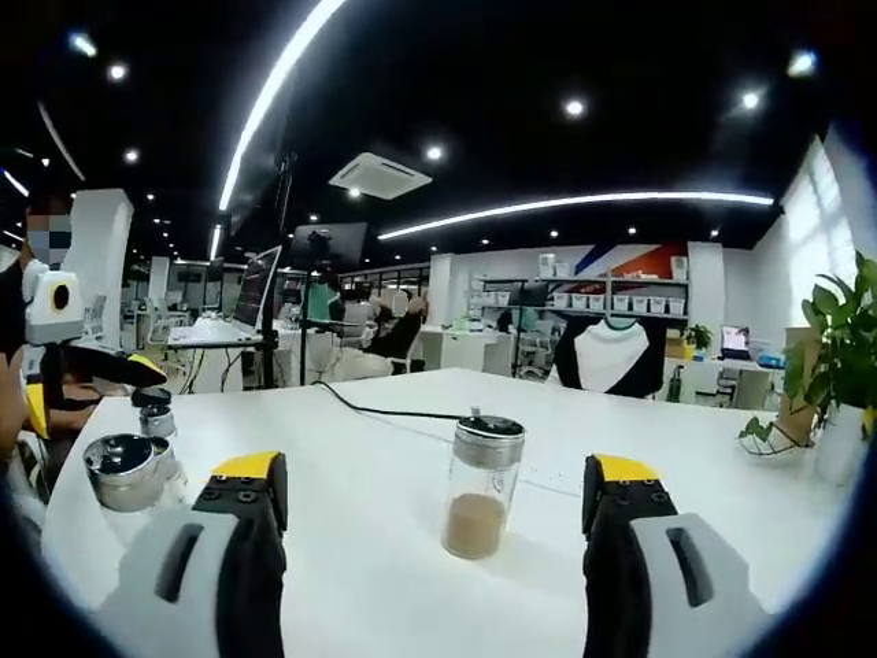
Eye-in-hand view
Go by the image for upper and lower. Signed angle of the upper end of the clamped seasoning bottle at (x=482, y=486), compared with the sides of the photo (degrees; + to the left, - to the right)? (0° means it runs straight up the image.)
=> -11
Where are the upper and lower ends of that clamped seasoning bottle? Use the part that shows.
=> (x=495, y=413) and (x=465, y=558)
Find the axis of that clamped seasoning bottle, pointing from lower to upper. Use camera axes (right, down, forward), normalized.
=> [0.10, -0.99, -0.01]
